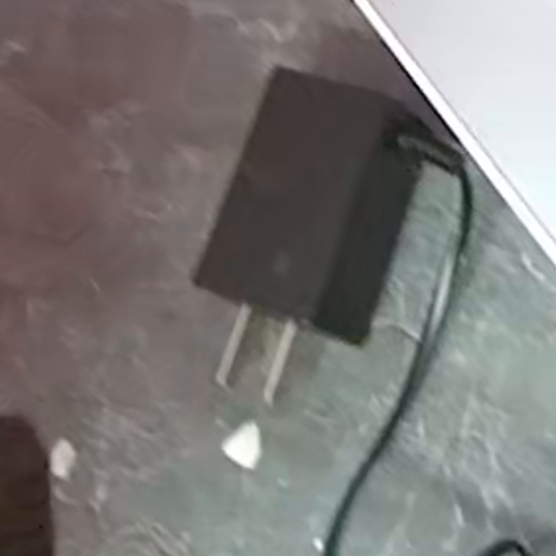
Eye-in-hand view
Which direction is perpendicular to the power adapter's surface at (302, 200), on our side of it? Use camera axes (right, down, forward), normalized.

[-0.47, -0.22, -0.85]

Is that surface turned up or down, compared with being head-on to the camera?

Up

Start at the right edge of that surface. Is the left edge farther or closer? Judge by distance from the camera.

Farther

